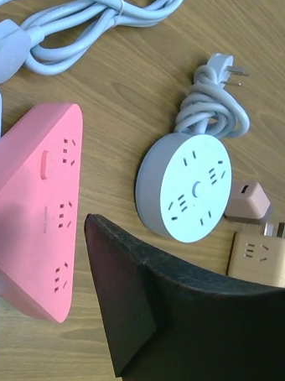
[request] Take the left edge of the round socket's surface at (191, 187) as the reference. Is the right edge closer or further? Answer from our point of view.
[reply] further
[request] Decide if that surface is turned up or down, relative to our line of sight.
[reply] down
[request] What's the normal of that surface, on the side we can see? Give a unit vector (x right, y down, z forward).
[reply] [0.72, 0.16, -0.67]
